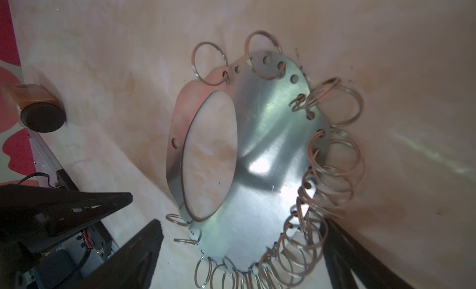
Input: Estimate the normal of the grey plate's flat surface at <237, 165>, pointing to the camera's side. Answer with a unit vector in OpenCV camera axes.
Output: [-0.51, 0.28, -0.82]
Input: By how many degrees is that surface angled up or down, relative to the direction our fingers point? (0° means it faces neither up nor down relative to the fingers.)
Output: 12° up
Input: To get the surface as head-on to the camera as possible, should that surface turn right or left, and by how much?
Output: Turn it 33° right
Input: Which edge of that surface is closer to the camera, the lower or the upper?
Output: The upper edge
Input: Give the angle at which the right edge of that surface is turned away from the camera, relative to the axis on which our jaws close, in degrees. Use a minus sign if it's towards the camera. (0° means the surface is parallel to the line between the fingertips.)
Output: -30
